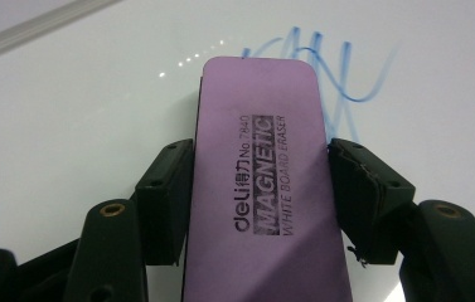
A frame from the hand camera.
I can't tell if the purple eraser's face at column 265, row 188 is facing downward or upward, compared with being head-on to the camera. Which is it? upward
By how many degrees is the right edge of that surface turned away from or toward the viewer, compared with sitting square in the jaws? 2° away from the viewer
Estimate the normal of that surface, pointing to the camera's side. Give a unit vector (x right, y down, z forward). x=0.04, y=-0.43, z=-0.90
